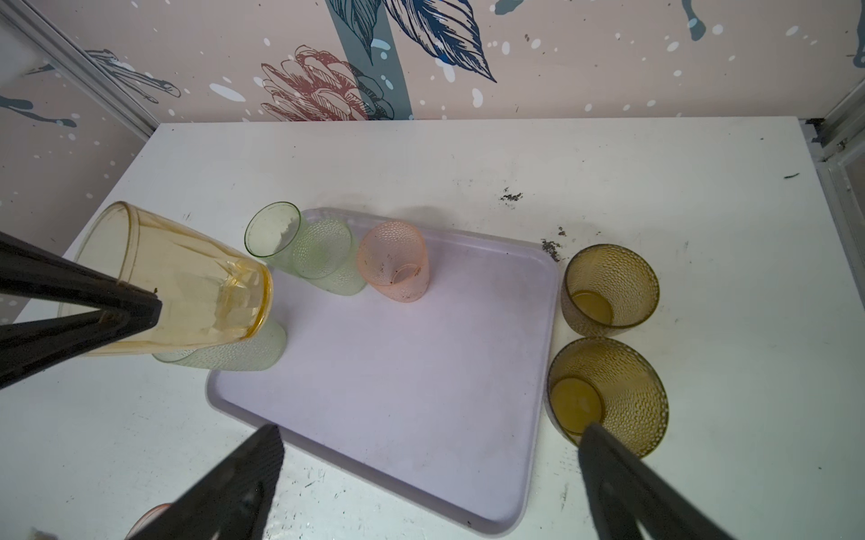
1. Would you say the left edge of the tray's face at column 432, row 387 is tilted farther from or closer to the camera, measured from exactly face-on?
Farther.
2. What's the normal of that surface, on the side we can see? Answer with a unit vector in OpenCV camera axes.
[-0.20, -0.43, -0.88]
